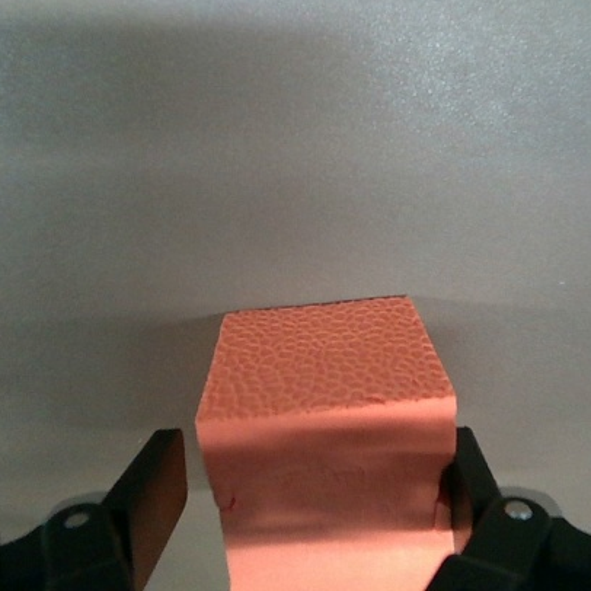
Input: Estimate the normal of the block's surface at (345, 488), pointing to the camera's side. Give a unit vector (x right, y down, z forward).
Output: [-0.01, 0.39, -0.92]
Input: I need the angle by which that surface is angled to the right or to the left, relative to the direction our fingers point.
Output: 4 deg to the right
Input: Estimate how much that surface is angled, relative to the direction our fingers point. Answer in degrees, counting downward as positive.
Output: 11
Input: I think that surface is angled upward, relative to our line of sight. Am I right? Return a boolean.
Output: false
